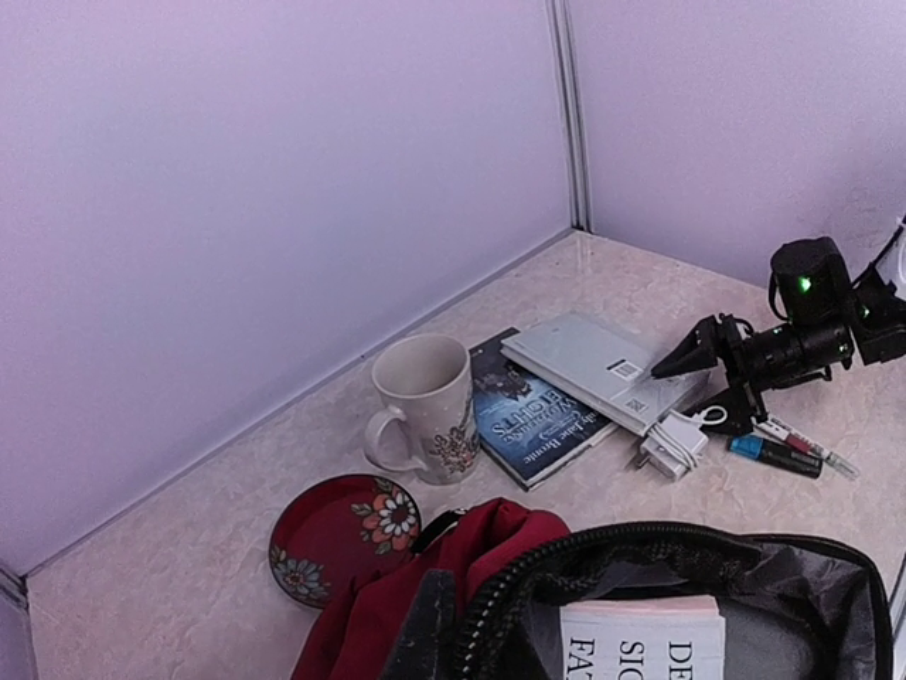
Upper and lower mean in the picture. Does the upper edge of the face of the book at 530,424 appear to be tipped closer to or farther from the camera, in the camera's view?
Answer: Farther from the camera
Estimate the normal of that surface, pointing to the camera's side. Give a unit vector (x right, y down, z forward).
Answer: (-0.17, -0.78, -0.60)
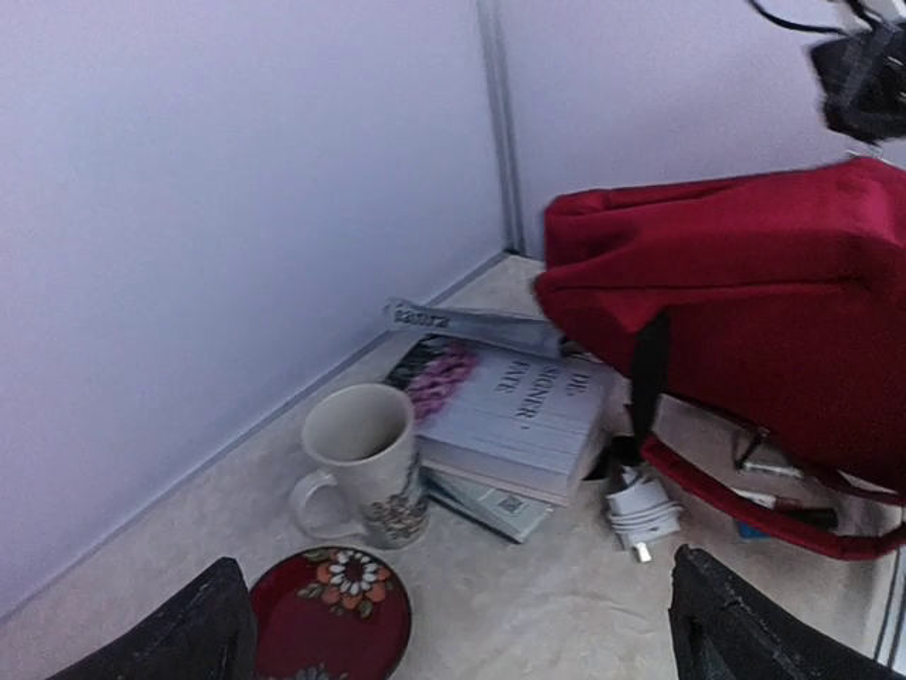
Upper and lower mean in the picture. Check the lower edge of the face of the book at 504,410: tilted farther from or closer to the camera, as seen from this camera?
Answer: Closer to the camera
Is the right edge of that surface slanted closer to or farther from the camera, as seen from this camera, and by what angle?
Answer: 3 degrees closer to the camera
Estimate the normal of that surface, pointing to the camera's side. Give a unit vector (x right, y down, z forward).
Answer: (-0.10, -0.84, -0.53)
